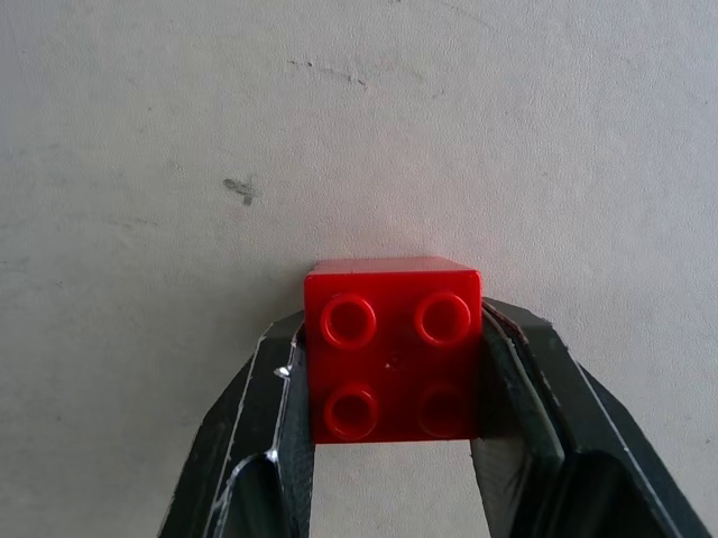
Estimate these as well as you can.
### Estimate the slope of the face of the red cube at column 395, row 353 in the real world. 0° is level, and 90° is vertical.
5°

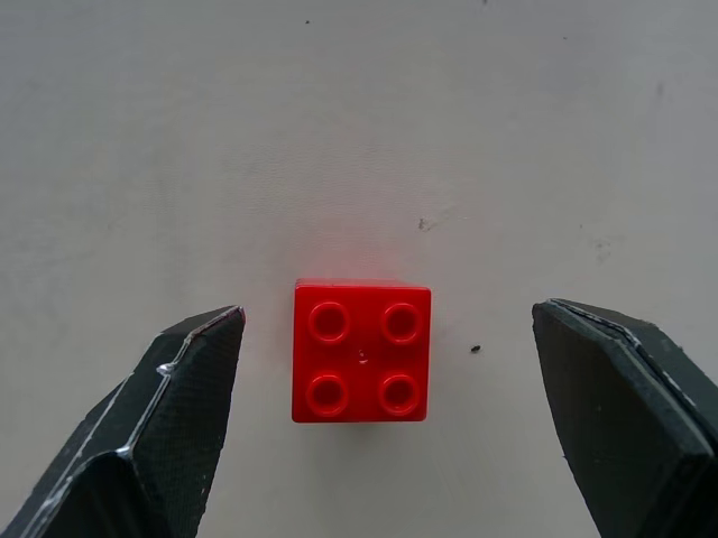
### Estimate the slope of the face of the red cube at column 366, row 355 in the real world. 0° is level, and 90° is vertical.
9°

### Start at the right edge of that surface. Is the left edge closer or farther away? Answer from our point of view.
closer

